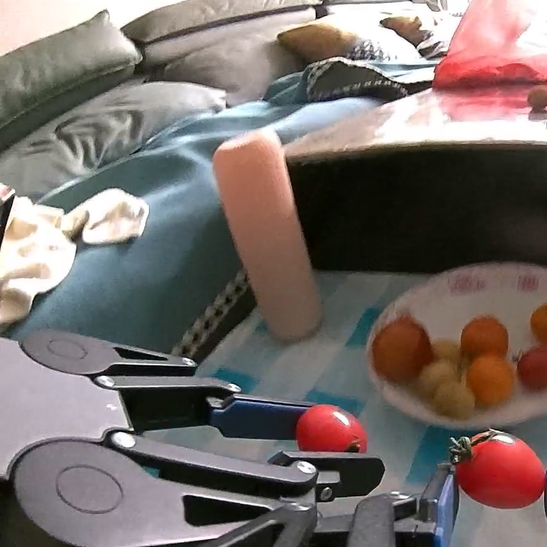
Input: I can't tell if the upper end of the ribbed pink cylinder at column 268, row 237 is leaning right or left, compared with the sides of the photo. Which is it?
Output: Left.
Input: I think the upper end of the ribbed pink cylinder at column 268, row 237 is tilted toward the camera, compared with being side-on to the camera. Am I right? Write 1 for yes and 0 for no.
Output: 1
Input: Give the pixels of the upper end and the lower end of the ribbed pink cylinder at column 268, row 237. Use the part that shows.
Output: column 244, row 134 and column 300, row 338
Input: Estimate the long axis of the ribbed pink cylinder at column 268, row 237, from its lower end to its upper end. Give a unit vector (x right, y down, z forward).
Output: (-0.29, -0.86, -0.42)
